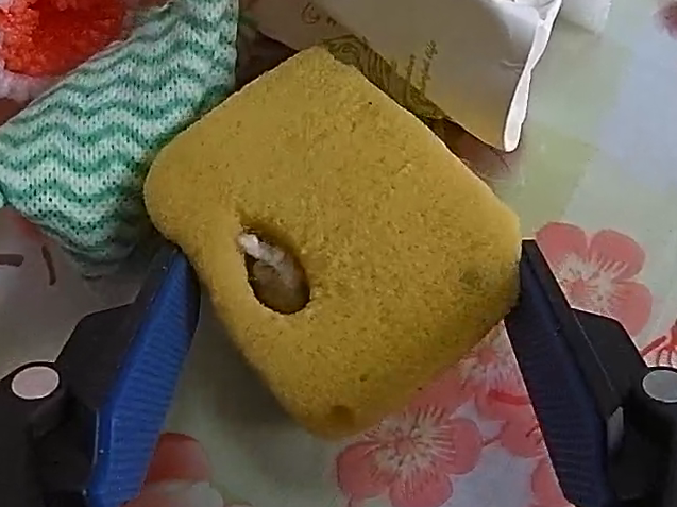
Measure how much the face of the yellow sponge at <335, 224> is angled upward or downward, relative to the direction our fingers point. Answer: Up by 42 degrees
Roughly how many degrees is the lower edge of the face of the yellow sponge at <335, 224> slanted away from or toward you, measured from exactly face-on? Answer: Toward by 16 degrees
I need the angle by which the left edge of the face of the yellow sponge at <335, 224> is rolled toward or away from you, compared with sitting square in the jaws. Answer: Away by 3 degrees
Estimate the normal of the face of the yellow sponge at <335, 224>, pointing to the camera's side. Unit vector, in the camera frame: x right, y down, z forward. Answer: [-0.07, -0.23, -0.97]
